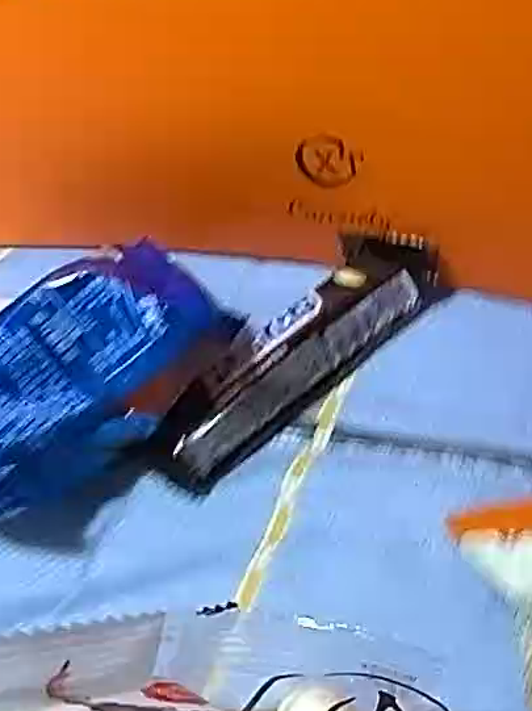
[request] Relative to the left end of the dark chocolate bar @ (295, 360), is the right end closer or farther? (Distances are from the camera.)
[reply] Farther
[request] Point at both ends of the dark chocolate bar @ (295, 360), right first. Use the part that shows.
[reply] (428, 243) and (166, 483)
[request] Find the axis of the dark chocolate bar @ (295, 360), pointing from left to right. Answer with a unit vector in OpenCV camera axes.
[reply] [0.68, -0.64, 0.36]
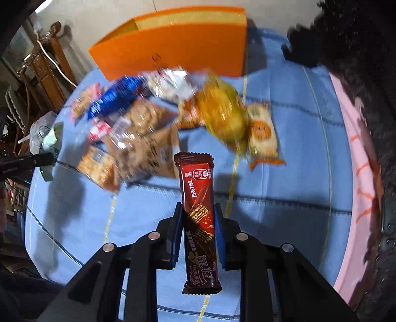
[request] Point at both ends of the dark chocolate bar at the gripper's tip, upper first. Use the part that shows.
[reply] (193, 151) and (204, 294)
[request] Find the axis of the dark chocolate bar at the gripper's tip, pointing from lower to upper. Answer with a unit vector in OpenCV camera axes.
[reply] [-0.07, -0.98, 0.17]
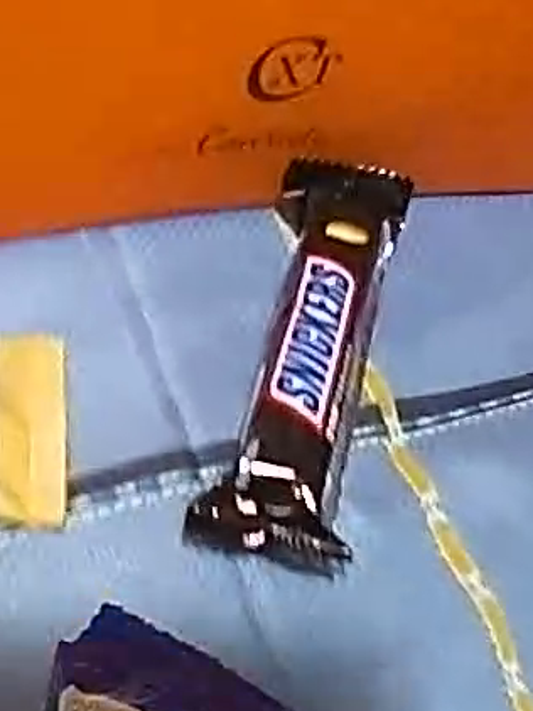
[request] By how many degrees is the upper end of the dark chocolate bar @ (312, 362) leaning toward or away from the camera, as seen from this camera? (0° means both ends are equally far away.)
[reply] Away from the camera by 45°
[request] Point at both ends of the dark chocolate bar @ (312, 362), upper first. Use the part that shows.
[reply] (355, 164) and (269, 561)
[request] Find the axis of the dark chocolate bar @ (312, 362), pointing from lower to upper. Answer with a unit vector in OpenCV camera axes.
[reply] [0.18, -0.71, 0.68]
